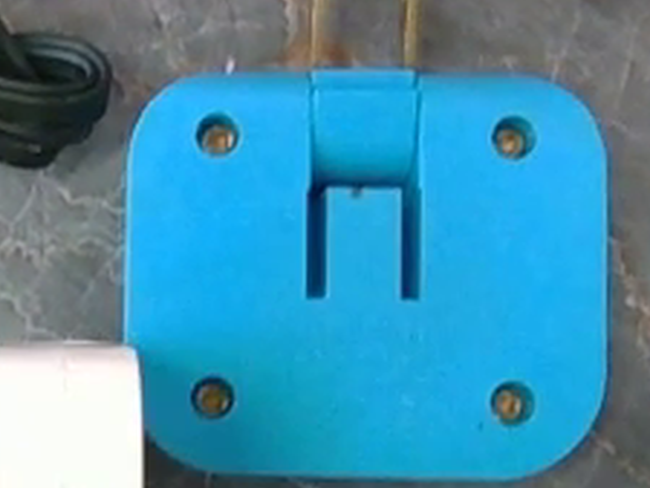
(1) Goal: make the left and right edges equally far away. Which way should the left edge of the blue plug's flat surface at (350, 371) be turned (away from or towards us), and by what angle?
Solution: turn it away from us by 8°
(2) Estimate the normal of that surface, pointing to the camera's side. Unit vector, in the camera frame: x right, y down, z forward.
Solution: [0.12, -0.16, -0.98]
